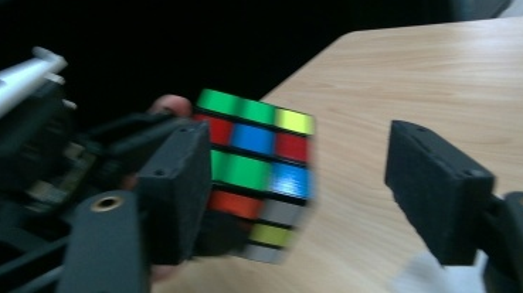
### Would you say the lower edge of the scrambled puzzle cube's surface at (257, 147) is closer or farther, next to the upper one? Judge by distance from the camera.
Closer.

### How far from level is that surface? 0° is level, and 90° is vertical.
38 degrees.

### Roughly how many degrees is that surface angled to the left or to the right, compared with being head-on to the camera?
Right by 9 degrees.

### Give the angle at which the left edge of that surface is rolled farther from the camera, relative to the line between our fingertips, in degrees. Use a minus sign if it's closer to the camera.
-9

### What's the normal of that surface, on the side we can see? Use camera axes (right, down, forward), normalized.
x=0.13, y=-0.62, z=-0.77

